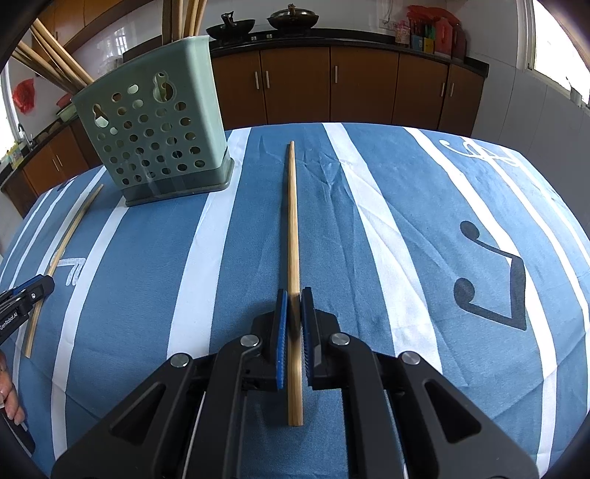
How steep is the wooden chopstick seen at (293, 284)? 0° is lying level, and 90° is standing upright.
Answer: 0 deg
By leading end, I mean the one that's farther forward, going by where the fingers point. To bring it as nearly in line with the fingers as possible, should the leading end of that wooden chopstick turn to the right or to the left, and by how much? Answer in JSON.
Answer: {"turn": "right", "degrees": 1}
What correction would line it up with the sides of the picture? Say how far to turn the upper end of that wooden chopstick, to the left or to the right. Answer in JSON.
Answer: {"turn": "right", "degrees": 1}
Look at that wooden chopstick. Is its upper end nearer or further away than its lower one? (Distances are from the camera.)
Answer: further away
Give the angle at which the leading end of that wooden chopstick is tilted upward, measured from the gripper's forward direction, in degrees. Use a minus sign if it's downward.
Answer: 35
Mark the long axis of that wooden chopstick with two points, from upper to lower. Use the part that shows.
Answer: (291, 141) and (296, 426)
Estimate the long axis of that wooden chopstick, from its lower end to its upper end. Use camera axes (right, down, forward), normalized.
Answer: (-0.02, -0.77, 0.64)
